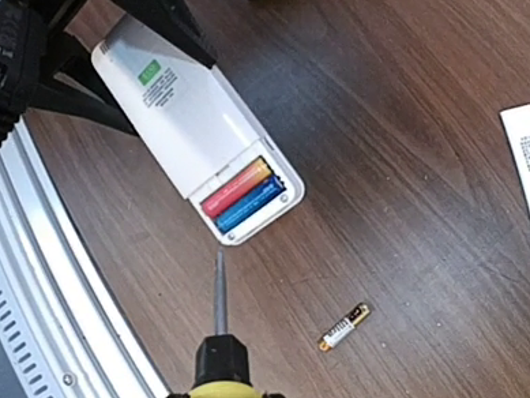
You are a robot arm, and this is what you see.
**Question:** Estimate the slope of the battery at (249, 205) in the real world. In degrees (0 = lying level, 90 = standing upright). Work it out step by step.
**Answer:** Ends: left (218, 228); right (281, 181)
Axis, right to left (right, down, forward): [-0.74, 0.56, 0.38]
Up: [-0.18, -0.19, -0.96]
Result: 20°

